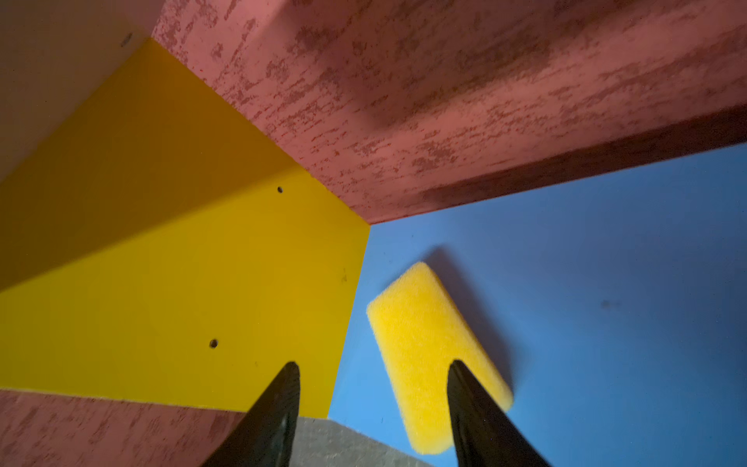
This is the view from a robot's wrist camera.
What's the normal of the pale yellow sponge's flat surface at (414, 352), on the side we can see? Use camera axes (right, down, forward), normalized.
(-0.60, -0.47, -0.65)
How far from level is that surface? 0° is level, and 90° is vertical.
2°
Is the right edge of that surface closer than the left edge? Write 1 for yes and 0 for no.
1
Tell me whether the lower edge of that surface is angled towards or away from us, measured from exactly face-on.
Towards us
